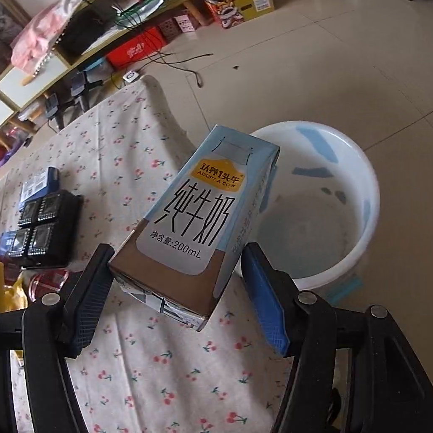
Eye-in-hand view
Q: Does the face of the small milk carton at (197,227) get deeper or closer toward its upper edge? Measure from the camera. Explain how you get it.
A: Normal (right, down, forward): [0.13, -0.51, -0.85]
Result: Deeper.
